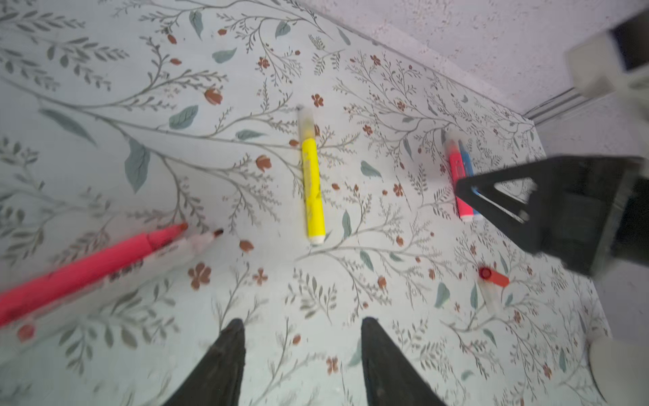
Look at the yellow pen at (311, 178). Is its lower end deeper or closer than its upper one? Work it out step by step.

Ends: lower (317, 244); upper (305, 108)
Axis, upper to lower (right, down, forward): (0.10, 0.95, -0.31)
Result: closer

